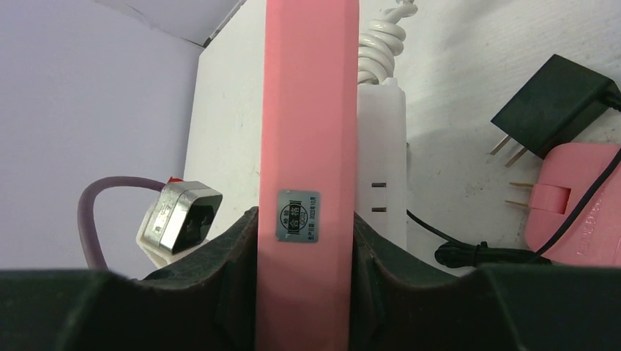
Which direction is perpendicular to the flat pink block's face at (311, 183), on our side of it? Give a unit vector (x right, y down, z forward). [-0.01, 0.03, -1.00]
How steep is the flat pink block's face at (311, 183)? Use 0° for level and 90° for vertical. 53°
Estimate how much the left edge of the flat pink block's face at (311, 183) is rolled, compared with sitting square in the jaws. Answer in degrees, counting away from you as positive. 1
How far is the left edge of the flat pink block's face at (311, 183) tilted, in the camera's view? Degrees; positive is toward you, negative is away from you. 0
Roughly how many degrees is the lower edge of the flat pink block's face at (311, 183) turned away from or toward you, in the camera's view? 3° away
